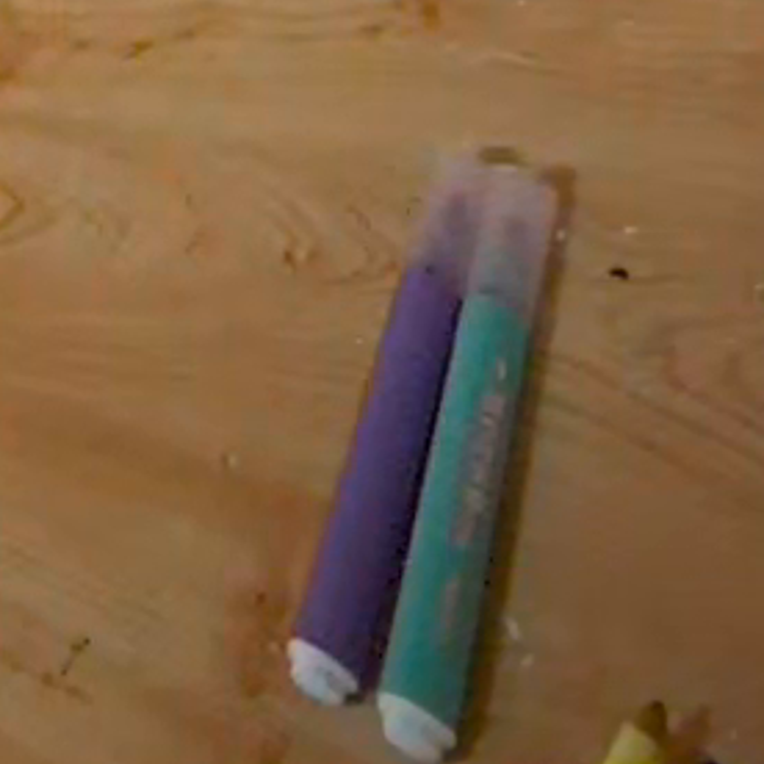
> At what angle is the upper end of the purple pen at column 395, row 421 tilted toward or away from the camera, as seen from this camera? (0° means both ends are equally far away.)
away from the camera by 26°
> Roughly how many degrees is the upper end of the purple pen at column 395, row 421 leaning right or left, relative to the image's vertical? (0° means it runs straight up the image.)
right by 15°
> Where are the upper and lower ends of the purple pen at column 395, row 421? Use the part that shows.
column 465, row 158 and column 321, row 703
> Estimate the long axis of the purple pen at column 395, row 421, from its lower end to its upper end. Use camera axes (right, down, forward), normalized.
[0.32, -0.84, 0.44]
